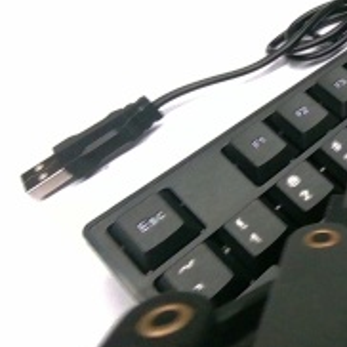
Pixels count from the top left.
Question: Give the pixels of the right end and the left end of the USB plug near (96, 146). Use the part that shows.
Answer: (155, 107) and (26, 191)

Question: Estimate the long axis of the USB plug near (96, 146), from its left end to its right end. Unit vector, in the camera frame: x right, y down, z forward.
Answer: [0.77, -0.64, 0.02]

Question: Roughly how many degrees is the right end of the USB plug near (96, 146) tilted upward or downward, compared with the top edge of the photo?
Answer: Up by 33°

